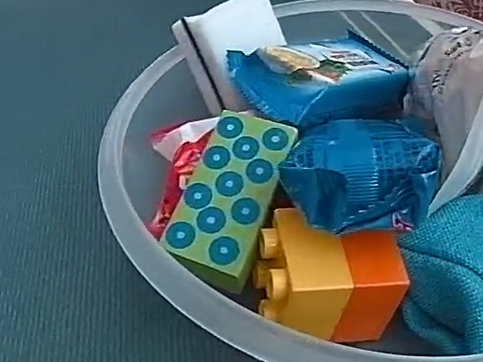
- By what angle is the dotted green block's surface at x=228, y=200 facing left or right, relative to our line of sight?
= left by 5°
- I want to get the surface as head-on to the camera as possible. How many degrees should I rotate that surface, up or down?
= turn it down by 31°
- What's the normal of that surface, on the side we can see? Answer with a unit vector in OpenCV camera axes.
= [-0.06, -0.54, -0.84]
